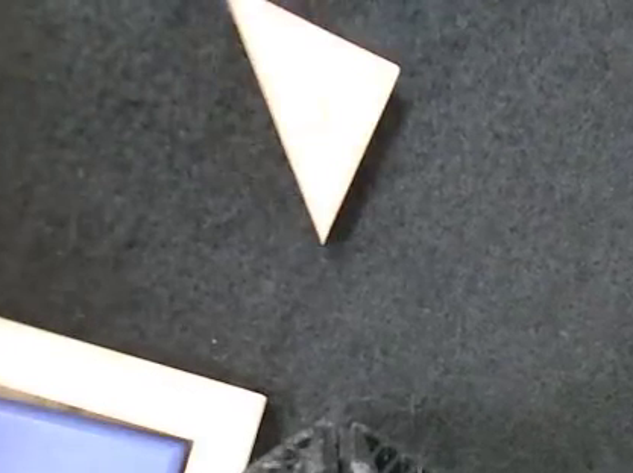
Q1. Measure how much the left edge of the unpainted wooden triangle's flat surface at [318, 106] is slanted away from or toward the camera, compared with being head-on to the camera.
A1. 1° away from the camera

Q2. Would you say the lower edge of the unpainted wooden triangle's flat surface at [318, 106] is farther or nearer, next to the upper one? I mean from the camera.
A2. Nearer

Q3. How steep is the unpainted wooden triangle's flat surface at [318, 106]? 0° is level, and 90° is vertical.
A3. 2°

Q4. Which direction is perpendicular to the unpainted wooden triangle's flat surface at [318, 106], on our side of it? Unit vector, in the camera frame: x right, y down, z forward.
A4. [-0.02, -0.11, -0.99]

